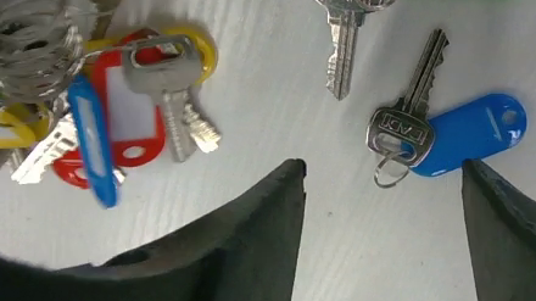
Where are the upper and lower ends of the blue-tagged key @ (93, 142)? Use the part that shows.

(78, 76) and (109, 208)

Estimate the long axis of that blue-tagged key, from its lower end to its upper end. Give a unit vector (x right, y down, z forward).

(-0.08, -0.89, -0.45)

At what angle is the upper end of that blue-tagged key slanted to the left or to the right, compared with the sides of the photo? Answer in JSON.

{"direction": "left", "degrees": 13}

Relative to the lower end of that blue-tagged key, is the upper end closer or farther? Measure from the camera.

Closer

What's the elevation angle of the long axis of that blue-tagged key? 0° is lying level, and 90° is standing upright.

2 deg

